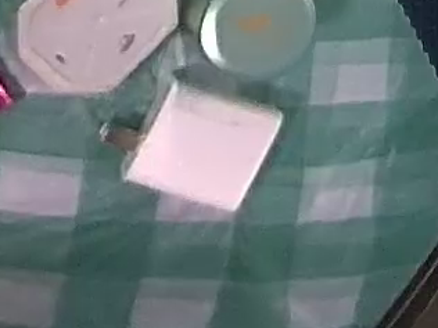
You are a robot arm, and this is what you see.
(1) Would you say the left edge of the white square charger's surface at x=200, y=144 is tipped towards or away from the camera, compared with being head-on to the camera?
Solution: Towards
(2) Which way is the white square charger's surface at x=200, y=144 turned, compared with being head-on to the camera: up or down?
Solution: Down
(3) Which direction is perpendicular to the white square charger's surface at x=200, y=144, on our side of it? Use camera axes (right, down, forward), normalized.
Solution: x=0.19, y=0.26, z=-0.95
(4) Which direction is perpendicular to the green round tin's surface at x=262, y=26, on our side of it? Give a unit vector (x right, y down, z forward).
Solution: x=0.18, y=0.30, z=-0.94
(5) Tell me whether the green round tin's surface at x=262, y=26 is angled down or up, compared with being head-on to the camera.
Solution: Down
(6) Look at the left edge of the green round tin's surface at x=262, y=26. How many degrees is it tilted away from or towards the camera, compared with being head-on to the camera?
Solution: Towards by 14°
